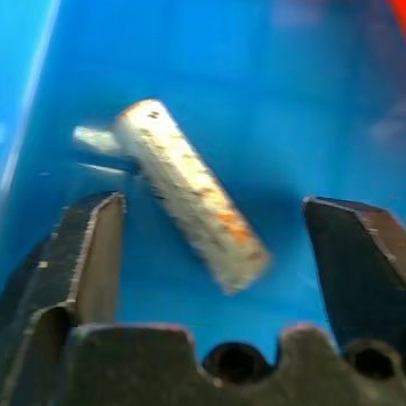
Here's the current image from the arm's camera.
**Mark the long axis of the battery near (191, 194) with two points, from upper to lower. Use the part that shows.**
(131, 105) and (251, 283)

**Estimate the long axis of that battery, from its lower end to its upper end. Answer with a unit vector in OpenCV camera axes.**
x=-0.56, y=-0.83, z=0.04

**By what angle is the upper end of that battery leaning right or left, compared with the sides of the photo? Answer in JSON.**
{"direction": "left", "degrees": 34}

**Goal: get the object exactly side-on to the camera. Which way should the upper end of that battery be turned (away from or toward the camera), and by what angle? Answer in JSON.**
{"turn": "toward", "degrees": 4}

